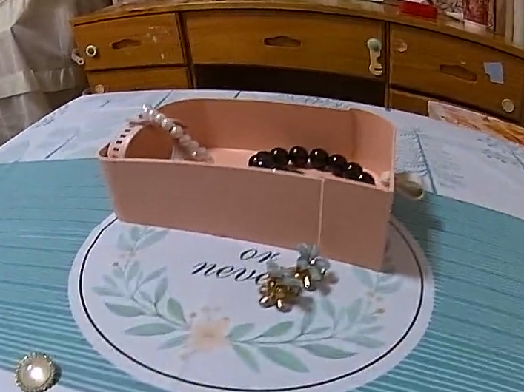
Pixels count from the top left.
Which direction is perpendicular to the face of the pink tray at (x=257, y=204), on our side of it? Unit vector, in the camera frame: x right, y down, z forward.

(-0.29, 0.47, -0.83)

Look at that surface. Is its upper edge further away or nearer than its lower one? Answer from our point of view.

Nearer

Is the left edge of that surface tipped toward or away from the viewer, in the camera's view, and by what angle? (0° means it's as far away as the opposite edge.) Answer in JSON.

{"direction": "away", "degrees": 20}

